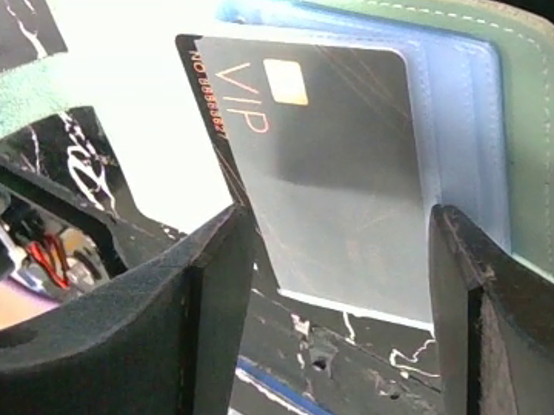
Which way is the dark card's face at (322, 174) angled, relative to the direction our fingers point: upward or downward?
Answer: up
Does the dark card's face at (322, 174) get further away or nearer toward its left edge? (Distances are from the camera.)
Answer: further away
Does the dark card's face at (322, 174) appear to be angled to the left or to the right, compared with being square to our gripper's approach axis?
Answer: left
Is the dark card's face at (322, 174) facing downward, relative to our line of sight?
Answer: yes
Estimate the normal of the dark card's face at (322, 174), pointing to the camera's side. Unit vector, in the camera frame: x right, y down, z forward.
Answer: x=-0.45, y=0.68, z=-0.58
